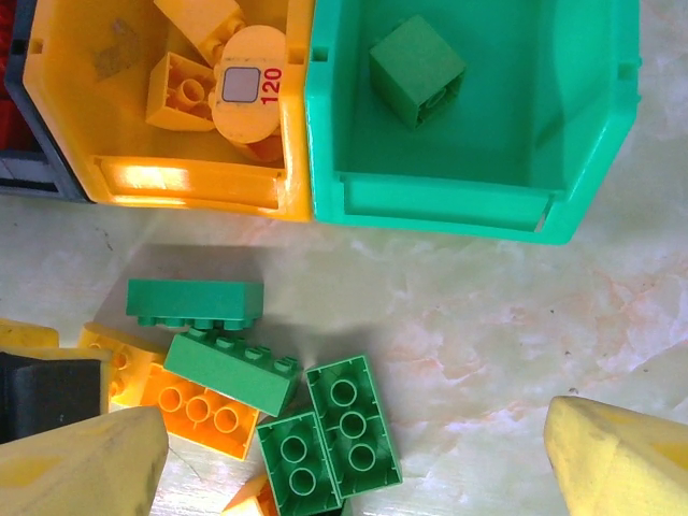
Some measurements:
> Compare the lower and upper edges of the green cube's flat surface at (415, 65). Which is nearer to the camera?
The lower edge
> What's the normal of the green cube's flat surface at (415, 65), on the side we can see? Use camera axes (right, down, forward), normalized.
x=-0.10, y=-0.10, z=-0.99
